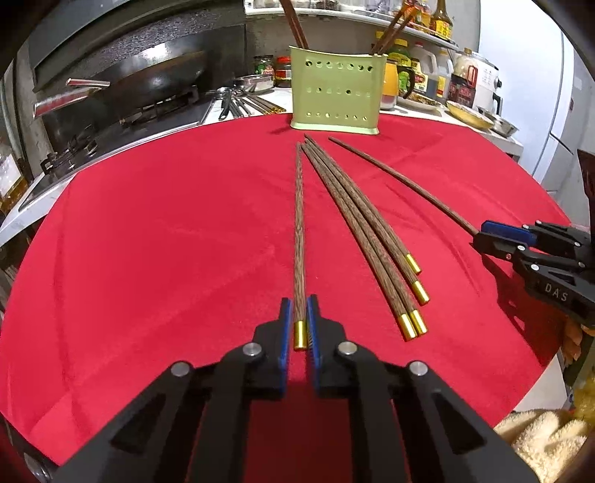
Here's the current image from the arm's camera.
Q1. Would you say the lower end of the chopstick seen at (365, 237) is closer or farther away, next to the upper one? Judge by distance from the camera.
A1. Closer

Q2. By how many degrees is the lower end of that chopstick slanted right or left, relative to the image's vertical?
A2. Right by 30 degrees

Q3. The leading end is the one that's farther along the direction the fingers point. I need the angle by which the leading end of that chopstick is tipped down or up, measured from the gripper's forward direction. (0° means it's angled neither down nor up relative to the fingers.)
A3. Up by 34 degrees

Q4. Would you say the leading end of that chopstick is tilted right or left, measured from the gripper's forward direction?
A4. Left

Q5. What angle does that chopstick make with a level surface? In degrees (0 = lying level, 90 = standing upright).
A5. 1 degree

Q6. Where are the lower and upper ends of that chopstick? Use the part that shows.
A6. (415, 337) and (304, 143)

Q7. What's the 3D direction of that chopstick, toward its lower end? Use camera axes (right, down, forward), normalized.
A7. x=0.23, y=0.71, z=-0.66

